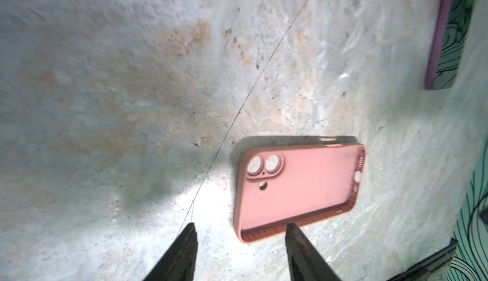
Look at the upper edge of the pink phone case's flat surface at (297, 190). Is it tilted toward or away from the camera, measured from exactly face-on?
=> Toward the camera.
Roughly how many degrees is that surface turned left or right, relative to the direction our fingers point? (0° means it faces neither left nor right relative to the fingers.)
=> Right by 25°.
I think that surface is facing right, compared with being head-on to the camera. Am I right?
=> Yes.
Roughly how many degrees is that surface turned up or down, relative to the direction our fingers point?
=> Up by 13°.
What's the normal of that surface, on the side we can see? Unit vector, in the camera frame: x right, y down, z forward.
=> (0.44, 0.24, -0.87)
